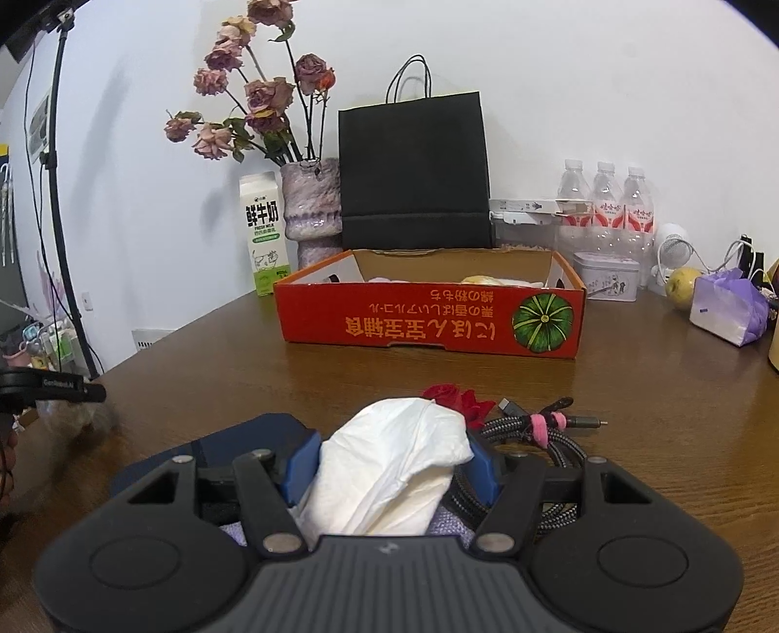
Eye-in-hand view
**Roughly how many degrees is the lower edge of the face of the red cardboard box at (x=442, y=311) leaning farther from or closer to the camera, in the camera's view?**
21 degrees farther

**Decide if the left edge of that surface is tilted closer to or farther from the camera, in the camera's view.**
farther

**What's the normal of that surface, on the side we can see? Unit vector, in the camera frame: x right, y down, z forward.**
x=-0.30, y=0.37, z=-0.88

